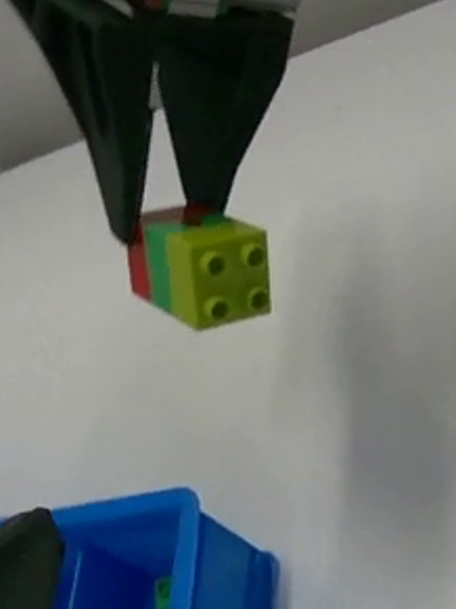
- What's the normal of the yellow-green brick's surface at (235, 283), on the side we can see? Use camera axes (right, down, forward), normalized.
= x=0.48, y=0.31, z=-0.82
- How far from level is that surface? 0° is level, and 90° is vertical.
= 85 degrees
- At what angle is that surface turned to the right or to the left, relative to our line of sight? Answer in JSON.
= {"direction": "right", "degrees": 31}
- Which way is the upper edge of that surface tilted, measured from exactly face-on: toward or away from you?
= toward
